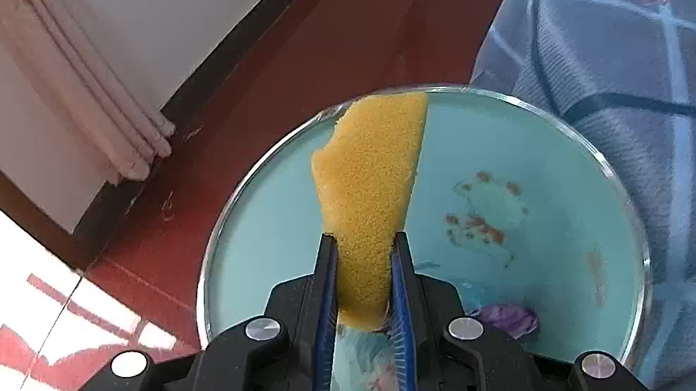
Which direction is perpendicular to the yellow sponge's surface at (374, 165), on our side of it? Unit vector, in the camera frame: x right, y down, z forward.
x=-0.02, y=-0.59, z=-0.81

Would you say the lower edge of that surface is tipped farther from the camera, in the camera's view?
no

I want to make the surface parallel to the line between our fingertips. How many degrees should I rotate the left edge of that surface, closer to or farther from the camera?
turn it closer to the camera by 1°

